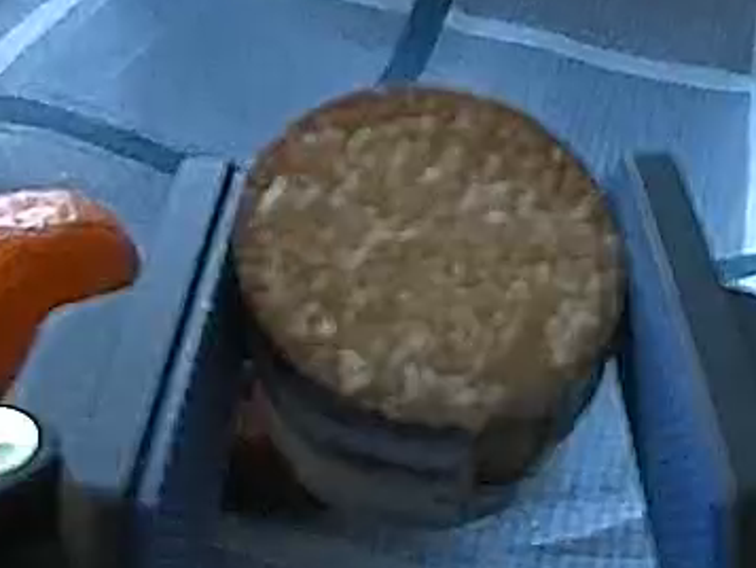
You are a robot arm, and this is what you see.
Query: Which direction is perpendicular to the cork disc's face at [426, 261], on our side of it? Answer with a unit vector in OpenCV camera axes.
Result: [0.06, -0.45, -0.89]
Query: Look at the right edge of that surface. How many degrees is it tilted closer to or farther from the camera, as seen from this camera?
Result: Farther by 6 degrees.
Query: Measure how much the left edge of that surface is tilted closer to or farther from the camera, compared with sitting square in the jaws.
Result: Closer by 4 degrees.
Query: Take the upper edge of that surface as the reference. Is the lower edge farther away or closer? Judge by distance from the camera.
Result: Closer.
